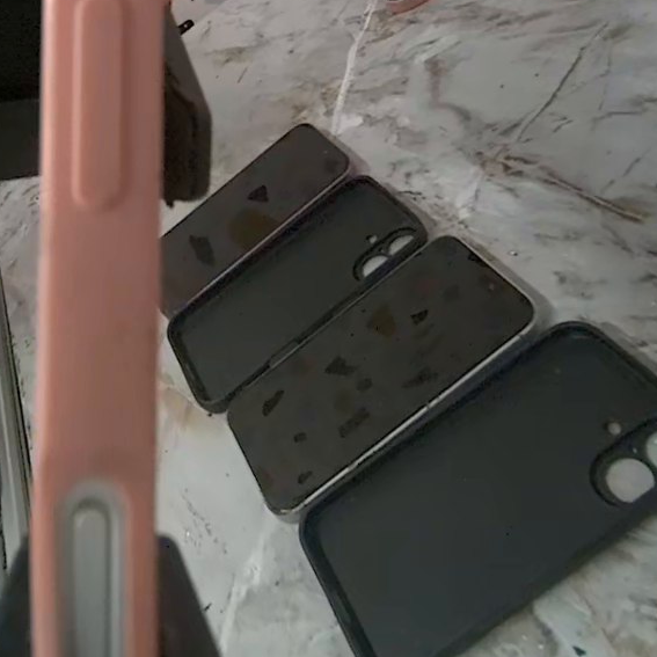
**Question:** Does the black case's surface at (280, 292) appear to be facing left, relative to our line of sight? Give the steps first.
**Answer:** Normal (right, down, forward): x=-0.40, y=-0.55, z=-0.74
Result: Yes

